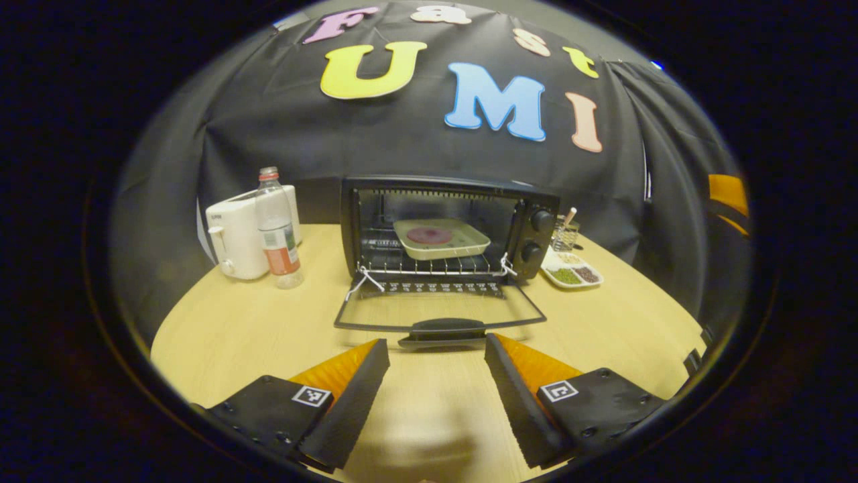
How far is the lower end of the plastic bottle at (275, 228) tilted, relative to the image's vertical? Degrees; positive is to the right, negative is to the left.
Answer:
11
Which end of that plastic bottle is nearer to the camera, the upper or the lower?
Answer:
the upper end
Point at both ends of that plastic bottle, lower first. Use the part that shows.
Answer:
(292, 287) and (268, 167)
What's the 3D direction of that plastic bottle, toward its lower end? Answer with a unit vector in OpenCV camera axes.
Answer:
[-0.02, 0.94, 0.35]
